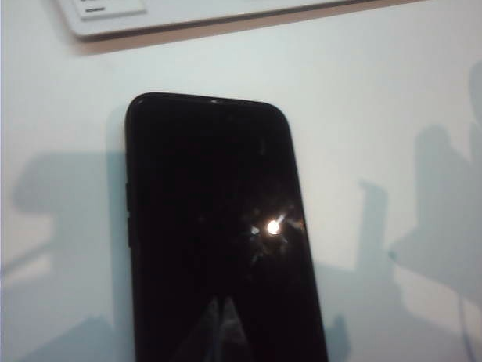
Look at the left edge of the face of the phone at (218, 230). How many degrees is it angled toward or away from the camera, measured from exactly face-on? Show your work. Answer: Normal (right, down, forward): [0.41, -0.24, -0.88]
Result: 21° toward the camera
